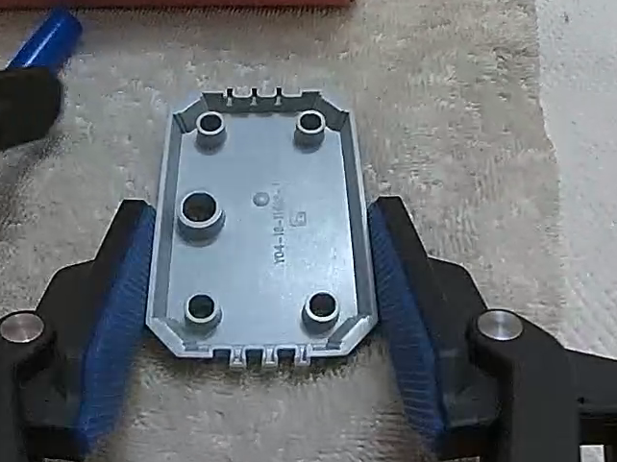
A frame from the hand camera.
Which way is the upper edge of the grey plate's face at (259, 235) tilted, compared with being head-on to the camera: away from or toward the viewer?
away

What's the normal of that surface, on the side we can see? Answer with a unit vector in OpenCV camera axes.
x=-0.04, y=-0.46, z=-0.89

